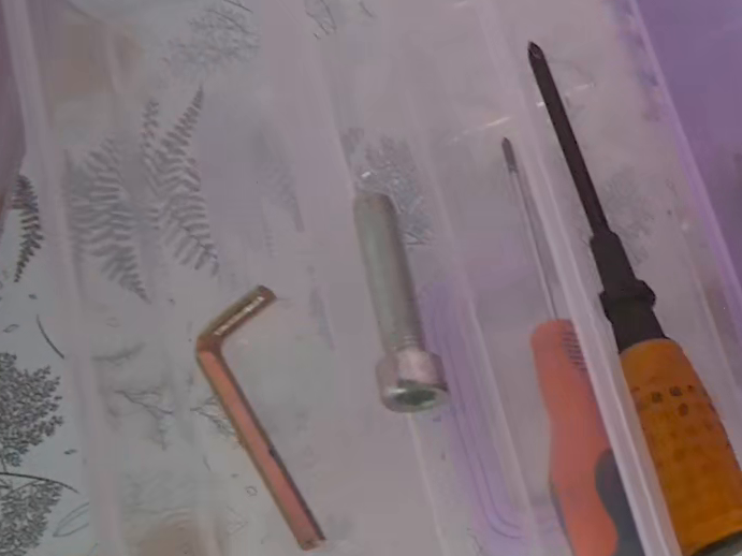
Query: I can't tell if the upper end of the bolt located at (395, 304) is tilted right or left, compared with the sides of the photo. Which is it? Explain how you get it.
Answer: Ends: upper (370, 191); lower (418, 411)
Result: left
